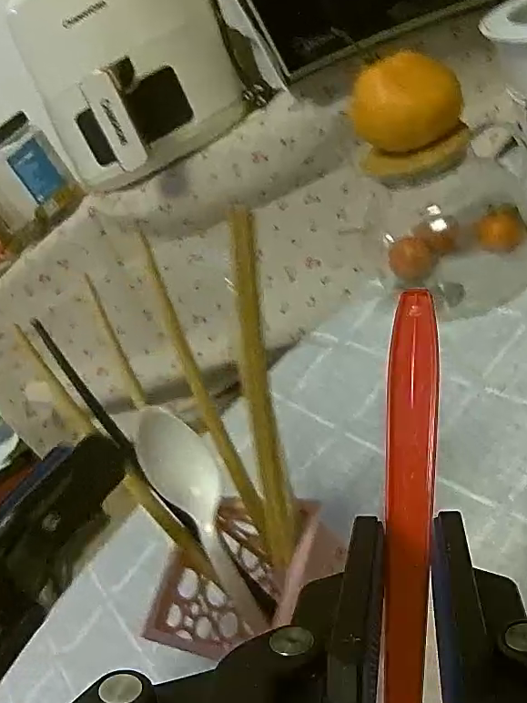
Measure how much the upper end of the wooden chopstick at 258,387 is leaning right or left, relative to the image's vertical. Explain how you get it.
Ends: upper 237,206; lower 290,566
Result: 8° left
